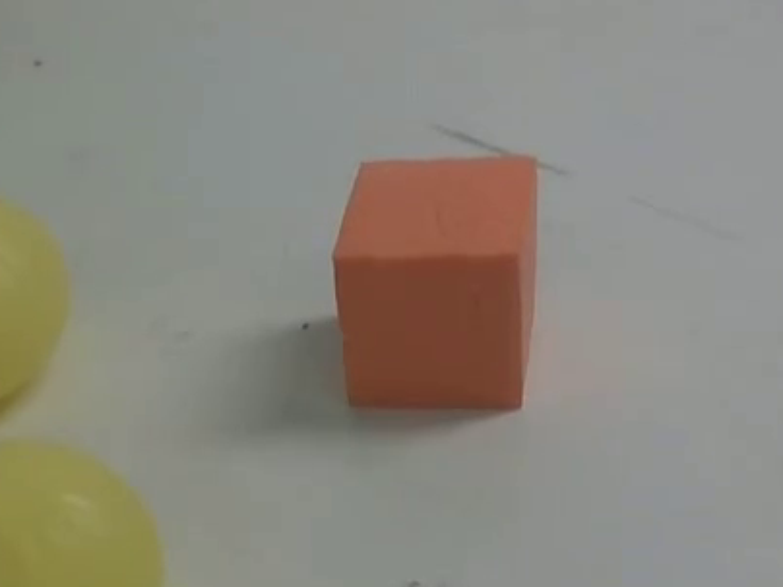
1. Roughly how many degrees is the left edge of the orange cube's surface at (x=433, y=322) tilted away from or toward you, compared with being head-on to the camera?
8° away
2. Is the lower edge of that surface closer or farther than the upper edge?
farther
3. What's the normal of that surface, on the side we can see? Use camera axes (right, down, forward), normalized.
[-0.12, 0.57, -0.81]
